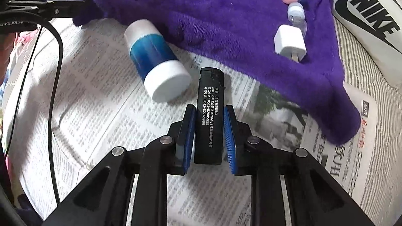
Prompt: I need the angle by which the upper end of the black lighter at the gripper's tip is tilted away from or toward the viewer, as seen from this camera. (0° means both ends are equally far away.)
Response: 15 degrees away.

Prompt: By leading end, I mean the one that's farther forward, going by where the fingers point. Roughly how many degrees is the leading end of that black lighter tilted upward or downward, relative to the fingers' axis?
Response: 44 degrees up.

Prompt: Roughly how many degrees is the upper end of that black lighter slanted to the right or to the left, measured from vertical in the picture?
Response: 4 degrees right.

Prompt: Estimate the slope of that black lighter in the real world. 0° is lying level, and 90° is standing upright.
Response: 1 degree.

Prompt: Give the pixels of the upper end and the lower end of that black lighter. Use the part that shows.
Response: (213, 67) and (206, 164)

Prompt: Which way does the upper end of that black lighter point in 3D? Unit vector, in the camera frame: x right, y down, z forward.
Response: x=0.10, y=-0.96, z=0.26

